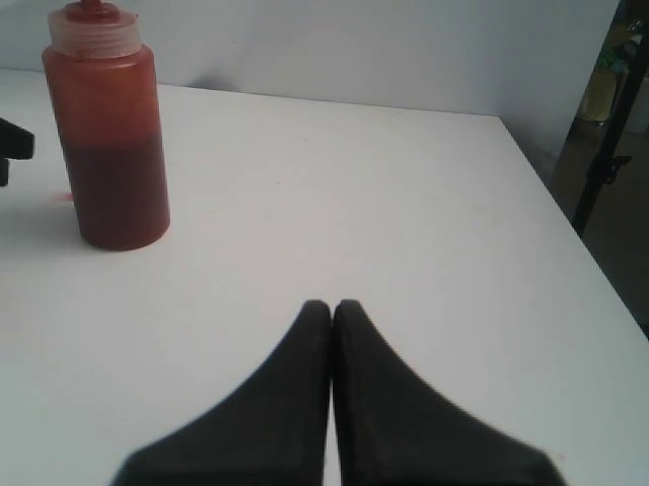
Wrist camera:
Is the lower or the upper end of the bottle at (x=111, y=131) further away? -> lower
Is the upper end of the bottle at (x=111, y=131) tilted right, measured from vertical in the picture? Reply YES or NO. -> NO
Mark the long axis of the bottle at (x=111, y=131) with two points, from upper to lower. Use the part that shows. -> (x=91, y=0) and (x=129, y=249)
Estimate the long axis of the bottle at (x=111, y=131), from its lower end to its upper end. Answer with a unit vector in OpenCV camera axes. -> (0.07, -0.84, -0.53)
